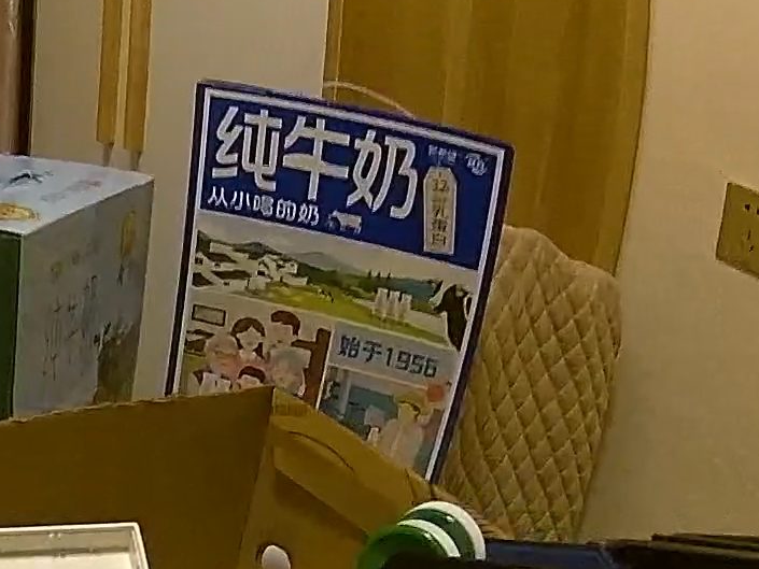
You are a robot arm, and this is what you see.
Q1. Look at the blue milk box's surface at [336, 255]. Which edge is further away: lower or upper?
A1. Lower.

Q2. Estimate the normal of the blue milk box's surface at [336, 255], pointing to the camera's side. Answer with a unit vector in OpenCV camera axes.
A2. (0.01, 0.21, -0.98)

